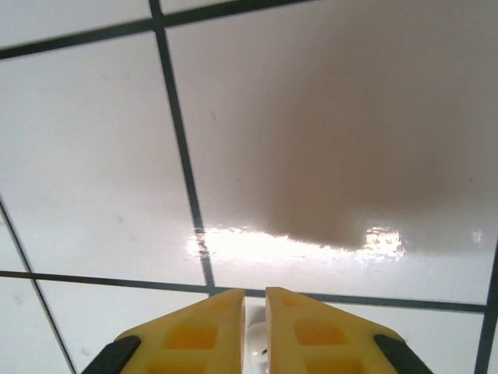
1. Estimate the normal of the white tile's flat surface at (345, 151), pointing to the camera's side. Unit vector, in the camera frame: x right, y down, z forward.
x=-0.25, y=0.36, z=-0.90
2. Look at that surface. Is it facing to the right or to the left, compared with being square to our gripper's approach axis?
left
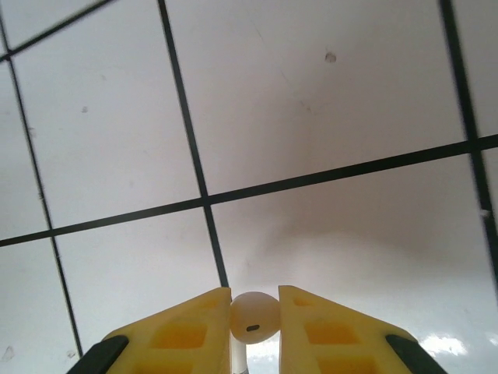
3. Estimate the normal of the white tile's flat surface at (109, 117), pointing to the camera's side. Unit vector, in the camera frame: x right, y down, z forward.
x=-0.35, y=0.10, z=-0.93
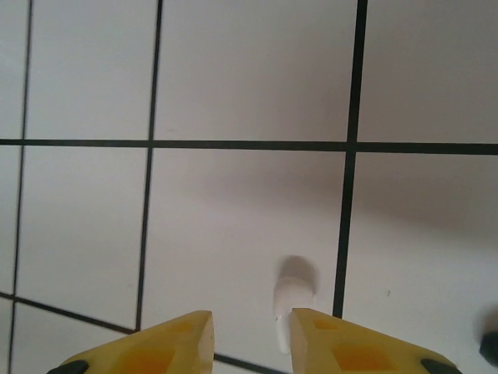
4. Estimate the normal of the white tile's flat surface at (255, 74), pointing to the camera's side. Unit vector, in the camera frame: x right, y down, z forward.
x=-0.37, y=-0.05, z=-0.93
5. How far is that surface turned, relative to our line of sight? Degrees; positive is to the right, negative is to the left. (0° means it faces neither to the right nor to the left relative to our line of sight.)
-22
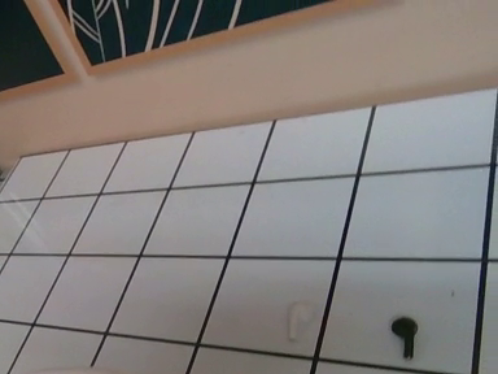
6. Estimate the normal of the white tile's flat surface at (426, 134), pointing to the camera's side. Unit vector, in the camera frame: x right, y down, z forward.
x=-0.26, y=-0.71, z=-0.65
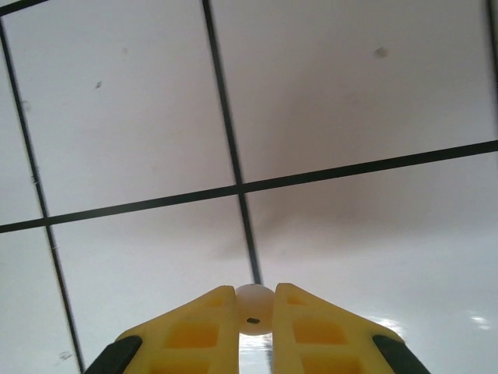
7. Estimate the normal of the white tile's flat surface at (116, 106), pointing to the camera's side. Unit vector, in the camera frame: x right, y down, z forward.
x=-0.18, y=0.10, z=-0.98
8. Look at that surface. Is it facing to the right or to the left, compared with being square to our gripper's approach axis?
left
